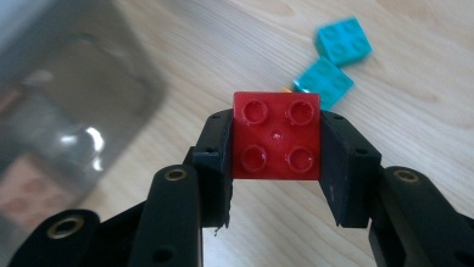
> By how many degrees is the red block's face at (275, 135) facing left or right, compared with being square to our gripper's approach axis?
3 deg left
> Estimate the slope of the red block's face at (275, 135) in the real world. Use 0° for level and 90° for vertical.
14 deg
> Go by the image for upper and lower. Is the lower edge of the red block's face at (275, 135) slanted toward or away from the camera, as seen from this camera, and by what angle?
2 deg away
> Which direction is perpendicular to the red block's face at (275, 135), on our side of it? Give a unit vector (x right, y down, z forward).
[-0.08, 0.03, -1.00]
